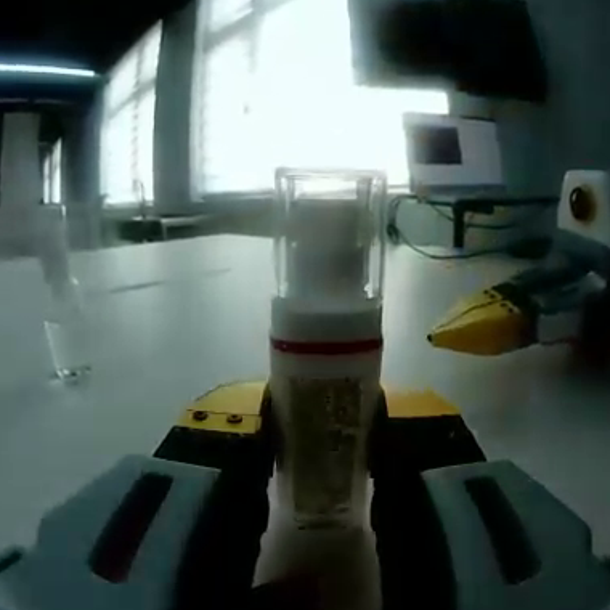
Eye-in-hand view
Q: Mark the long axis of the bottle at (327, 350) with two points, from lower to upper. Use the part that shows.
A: (319, 527) and (330, 169)
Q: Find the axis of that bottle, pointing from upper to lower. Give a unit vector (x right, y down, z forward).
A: x=-0.01, y=0.98, z=0.21
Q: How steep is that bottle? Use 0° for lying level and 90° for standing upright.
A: 84 degrees
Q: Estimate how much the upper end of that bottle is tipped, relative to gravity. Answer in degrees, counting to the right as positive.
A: 3
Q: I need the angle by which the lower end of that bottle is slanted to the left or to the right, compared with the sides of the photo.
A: Left by 2 degrees
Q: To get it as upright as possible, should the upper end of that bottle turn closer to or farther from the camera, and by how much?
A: Turn it closer to the camera by 5 degrees
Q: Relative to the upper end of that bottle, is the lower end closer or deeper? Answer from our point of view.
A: Deeper
